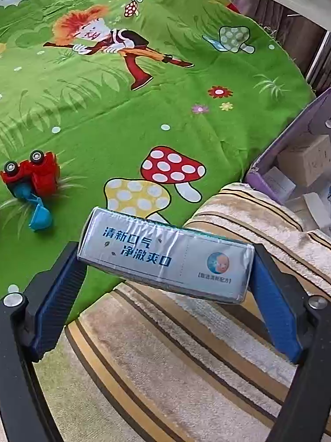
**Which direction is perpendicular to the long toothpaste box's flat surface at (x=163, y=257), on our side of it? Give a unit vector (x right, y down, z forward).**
x=-0.01, y=-0.23, z=-0.97

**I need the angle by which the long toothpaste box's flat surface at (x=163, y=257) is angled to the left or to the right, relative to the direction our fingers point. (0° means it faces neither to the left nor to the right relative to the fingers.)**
2° left

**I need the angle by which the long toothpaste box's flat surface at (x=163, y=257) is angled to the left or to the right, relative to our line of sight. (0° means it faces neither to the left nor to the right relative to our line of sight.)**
1° left

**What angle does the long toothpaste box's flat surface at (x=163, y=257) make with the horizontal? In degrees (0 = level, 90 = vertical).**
14°

